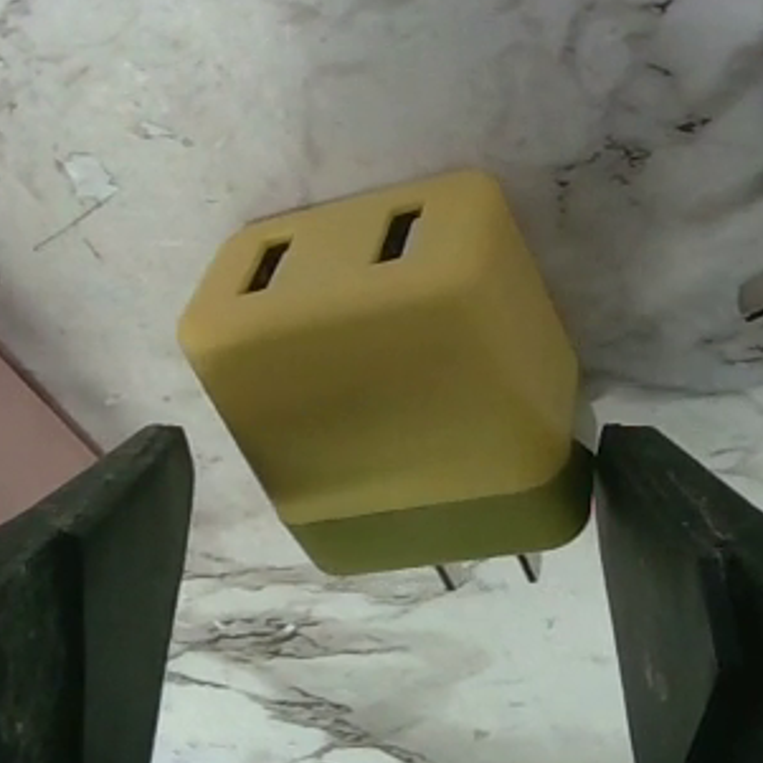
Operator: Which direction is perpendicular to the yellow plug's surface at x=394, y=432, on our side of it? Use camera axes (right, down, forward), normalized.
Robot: (-0.19, 0.59, -0.78)
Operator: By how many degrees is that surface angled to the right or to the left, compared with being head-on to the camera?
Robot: Left by 14 degrees.
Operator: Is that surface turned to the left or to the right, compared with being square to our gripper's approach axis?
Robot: Left.
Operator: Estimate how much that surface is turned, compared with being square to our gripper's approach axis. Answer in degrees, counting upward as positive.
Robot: 17
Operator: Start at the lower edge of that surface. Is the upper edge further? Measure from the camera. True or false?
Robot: False.
